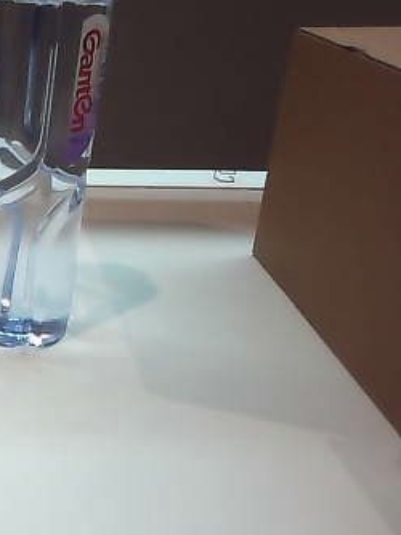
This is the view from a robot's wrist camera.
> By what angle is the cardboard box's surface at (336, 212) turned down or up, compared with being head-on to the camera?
up by 1°
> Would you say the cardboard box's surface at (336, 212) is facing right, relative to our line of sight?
no
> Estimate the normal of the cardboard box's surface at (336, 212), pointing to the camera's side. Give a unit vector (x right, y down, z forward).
x=-0.96, y=0.00, z=-0.29
